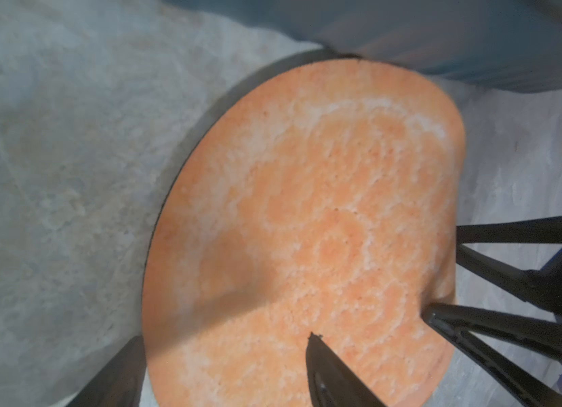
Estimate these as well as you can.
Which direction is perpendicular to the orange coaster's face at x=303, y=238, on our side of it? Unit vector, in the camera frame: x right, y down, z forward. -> x=0.53, y=0.13, z=-0.84
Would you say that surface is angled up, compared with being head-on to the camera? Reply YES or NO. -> NO
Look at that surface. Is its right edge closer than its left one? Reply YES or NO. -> NO
